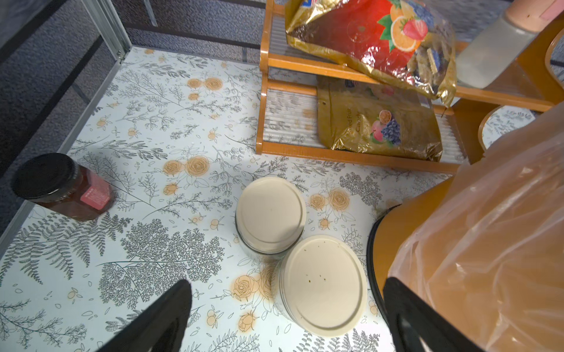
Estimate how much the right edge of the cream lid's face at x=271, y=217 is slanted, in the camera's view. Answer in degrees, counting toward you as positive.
-6
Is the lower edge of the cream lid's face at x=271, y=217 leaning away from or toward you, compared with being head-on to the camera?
toward
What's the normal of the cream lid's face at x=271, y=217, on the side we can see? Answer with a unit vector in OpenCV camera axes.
[0.15, -0.48, -0.87]
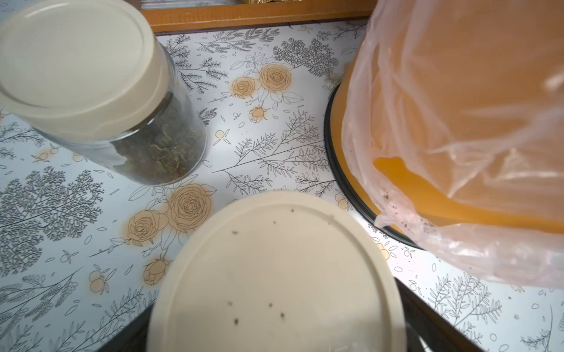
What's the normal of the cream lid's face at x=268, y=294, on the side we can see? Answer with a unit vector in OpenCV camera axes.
[0.04, -0.24, -0.97]
